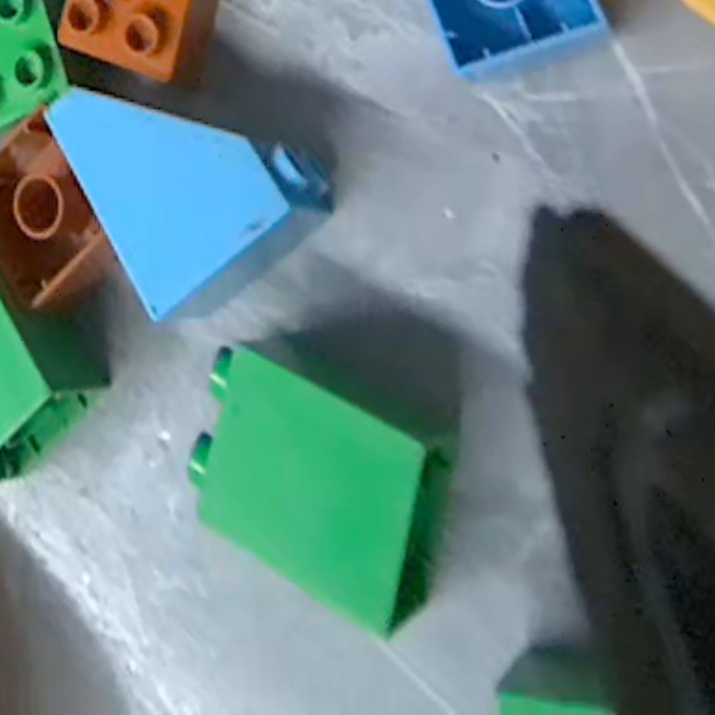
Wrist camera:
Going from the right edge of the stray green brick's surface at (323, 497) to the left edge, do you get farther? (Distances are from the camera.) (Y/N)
Y
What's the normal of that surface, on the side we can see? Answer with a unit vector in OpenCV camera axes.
(-0.23, 0.03, -0.97)
